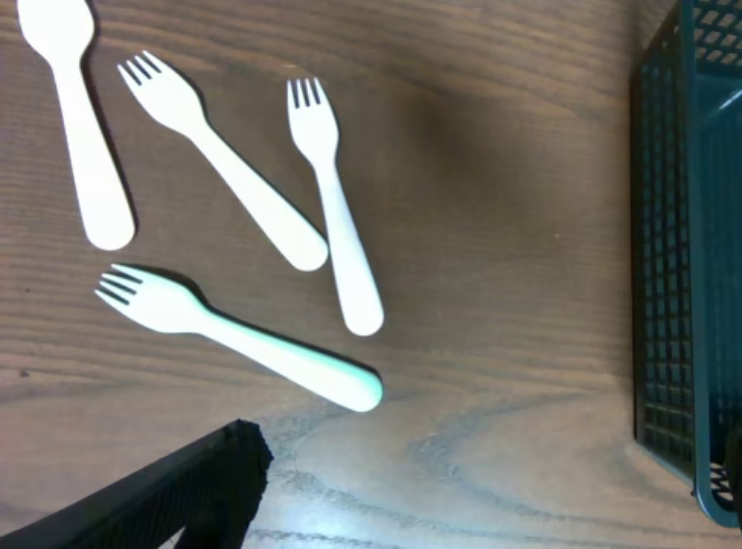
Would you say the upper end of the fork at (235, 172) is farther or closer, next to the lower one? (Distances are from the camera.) Farther
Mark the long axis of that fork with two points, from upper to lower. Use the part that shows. (130, 58) and (321, 264)
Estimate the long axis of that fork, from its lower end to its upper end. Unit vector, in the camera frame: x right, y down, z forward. x=-0.66, y=-0.74, z=0.12
